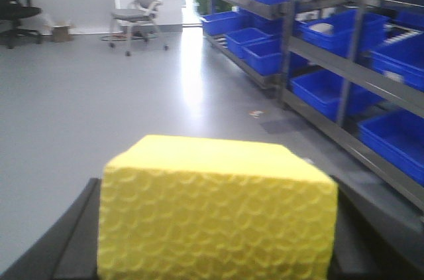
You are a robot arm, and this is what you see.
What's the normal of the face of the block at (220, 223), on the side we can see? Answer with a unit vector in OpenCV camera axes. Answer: [0.08, 0.25, -0.97]
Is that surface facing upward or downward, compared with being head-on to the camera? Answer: Downward.
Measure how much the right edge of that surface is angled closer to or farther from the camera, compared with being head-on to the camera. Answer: Farther from the camera by 7 degrees.
